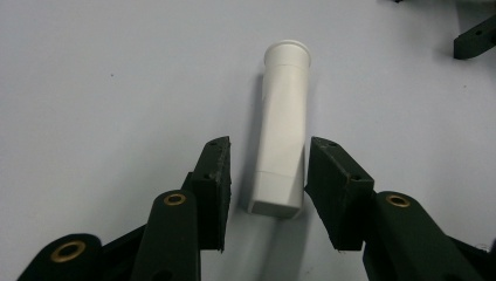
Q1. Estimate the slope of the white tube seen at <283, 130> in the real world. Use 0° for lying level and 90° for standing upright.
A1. 2°

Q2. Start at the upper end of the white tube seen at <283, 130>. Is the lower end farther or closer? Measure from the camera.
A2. Closer

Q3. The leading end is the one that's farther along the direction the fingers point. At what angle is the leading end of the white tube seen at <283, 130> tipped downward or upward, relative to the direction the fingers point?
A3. Up by 42°

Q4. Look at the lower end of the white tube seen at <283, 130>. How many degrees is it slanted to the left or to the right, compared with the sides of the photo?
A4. Left by 4°

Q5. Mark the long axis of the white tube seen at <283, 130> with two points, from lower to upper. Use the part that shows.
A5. <277, 217> and <288, 40>

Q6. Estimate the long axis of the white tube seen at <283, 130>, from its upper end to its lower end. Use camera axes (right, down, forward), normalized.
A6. x=-0.12, y=0.85, z=-0.51

